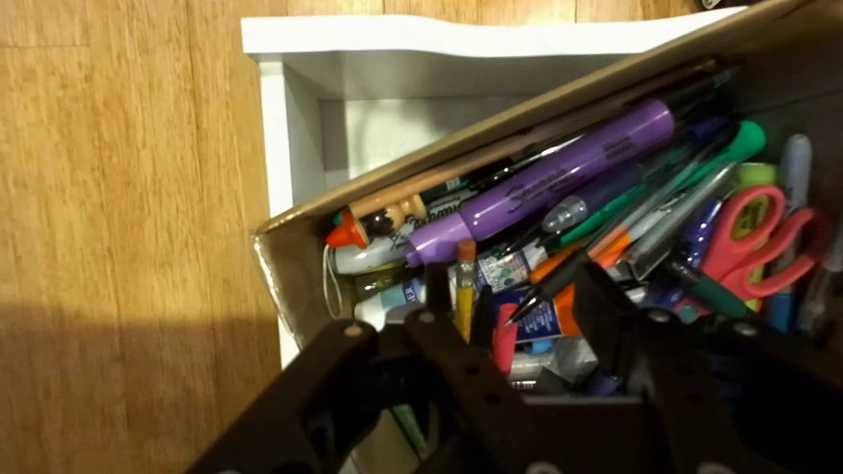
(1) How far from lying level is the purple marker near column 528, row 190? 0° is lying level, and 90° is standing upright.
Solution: 1 deg
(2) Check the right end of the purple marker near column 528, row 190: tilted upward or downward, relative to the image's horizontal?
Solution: upward
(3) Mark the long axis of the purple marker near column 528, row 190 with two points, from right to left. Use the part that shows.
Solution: column 670, row 110 and column 406, row 260
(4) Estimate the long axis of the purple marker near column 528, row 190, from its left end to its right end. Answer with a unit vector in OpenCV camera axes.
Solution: (0.87, -0.49, -0.05)
